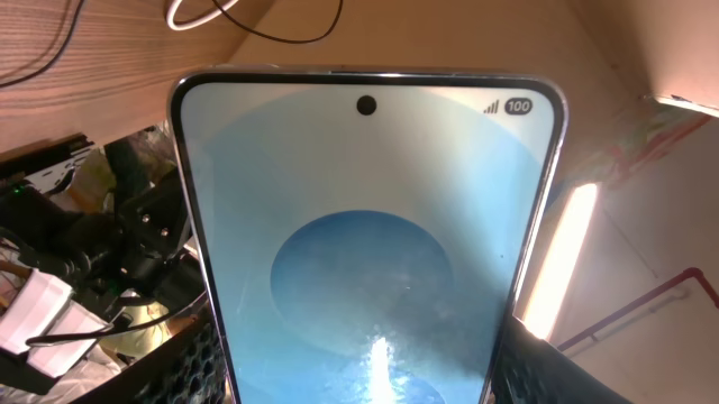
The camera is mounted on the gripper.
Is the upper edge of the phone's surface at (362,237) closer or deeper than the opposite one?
Closer.
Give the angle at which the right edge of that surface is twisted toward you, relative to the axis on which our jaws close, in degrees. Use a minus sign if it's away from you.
0
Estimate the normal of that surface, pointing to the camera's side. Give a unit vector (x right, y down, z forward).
x=-0.01, y=0.41, z=-0.91
